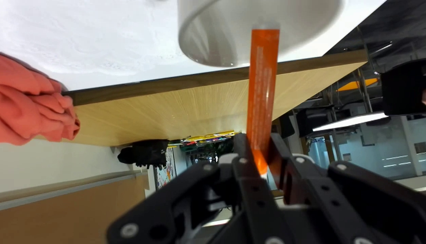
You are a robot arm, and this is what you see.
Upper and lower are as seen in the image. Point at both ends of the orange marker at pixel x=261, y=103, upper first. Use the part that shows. x=265, y=28 and x=257, y=174
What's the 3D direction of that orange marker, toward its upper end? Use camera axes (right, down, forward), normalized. [-0.02, -0.92, -0.38]
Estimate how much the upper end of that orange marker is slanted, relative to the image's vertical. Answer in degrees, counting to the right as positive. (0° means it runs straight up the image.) 3
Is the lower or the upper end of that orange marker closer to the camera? Upper
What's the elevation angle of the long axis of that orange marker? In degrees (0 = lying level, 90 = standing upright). 58°
